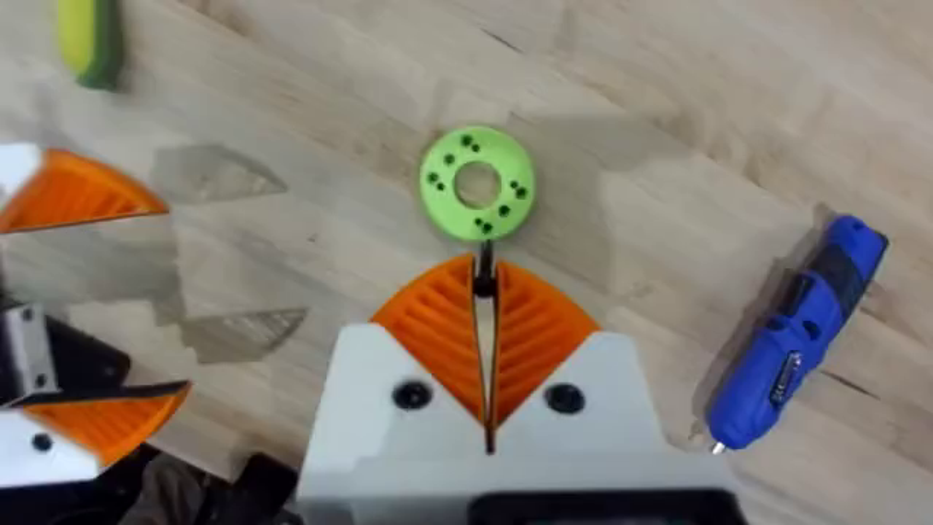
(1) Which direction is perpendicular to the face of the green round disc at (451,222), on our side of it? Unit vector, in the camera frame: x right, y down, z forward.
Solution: (-0.04, 0.22, -0.97)
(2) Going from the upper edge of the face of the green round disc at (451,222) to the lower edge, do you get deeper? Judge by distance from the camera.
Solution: yes
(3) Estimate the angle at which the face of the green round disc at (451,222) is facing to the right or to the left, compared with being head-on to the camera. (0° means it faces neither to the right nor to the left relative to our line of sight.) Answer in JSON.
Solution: {"direction": "left", "degrees": 4}
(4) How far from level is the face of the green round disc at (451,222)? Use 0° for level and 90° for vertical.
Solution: 1°
